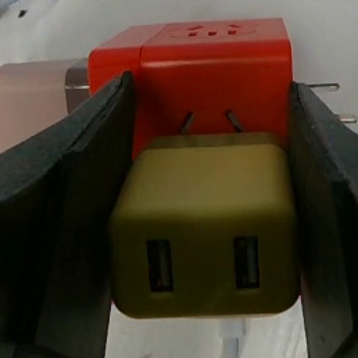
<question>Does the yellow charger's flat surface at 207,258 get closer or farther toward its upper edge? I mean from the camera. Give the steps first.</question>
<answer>Normal (right, down, forward): x=-0.11, y=0.41, z=-0.91
Result: closer</answer>
